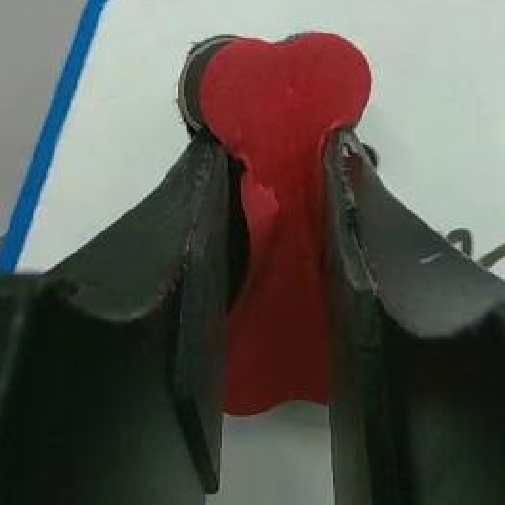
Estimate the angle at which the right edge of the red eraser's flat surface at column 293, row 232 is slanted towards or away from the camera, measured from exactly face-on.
7 deg away
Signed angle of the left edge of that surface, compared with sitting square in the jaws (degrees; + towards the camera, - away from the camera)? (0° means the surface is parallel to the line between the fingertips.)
6
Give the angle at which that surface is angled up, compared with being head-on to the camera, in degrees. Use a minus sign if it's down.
-3
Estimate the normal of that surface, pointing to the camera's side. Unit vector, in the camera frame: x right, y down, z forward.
x=0.07, y=0.09, z=-0.99
